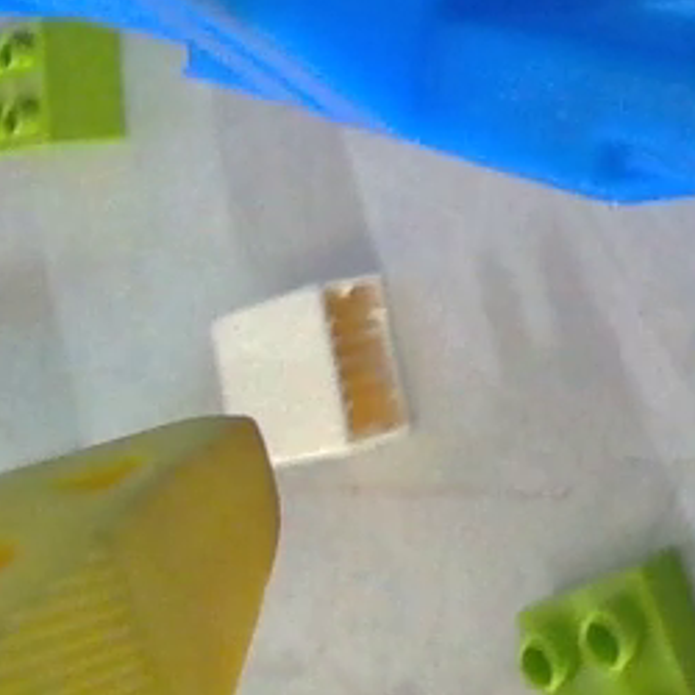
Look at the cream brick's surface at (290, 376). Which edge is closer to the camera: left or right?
The right edge
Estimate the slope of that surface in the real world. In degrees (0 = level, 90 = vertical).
1°
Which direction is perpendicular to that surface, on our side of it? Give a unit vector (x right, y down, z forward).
(-0.79, 0.18, -0.58)
